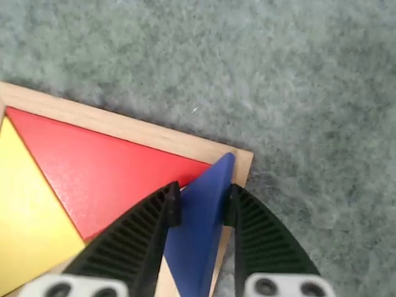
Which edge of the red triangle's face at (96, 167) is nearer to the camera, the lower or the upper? Upper.
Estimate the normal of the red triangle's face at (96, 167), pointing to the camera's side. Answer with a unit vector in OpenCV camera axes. [0.00, 0.08, -1.00]
